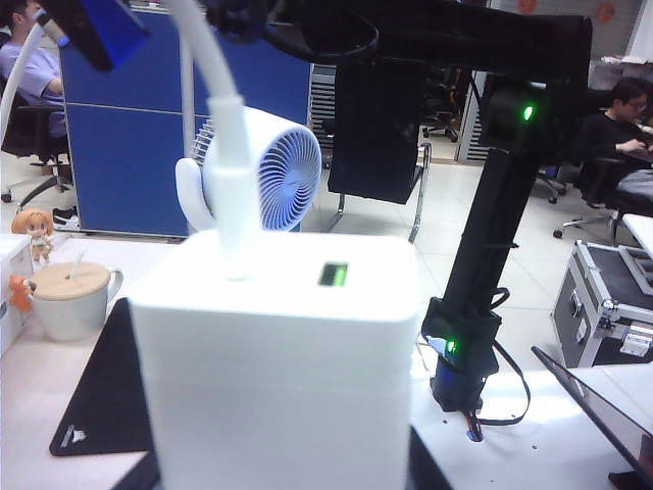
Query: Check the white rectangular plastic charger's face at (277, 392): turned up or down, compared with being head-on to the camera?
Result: Down
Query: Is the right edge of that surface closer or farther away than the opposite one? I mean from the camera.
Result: Closer
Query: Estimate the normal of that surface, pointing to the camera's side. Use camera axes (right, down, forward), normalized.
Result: (-0.12, 0.37, -0.92)
